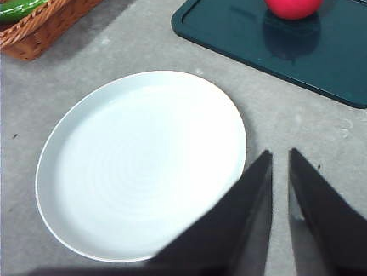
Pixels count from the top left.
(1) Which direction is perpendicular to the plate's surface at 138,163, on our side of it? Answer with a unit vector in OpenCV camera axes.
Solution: x=-0.19, y=-0.47, z=-0.86
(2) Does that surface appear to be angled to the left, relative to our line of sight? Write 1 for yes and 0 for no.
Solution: 1
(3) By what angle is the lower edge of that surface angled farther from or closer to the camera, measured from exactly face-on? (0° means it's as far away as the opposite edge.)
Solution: Closer by 26 deg.
